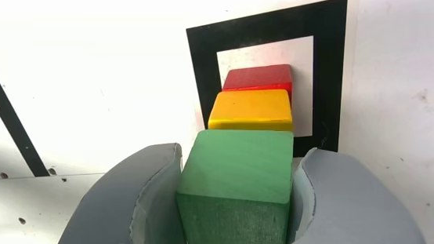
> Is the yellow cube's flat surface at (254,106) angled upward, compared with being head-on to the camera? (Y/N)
Y
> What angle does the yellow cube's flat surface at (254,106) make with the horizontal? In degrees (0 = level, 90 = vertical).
87°
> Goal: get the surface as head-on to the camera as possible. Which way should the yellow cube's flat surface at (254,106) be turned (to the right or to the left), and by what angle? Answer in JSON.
{"turn": "right", "degrees": 5}
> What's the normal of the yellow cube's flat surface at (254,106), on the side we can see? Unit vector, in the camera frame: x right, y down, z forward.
(-0.10, -0.88, -0.46)
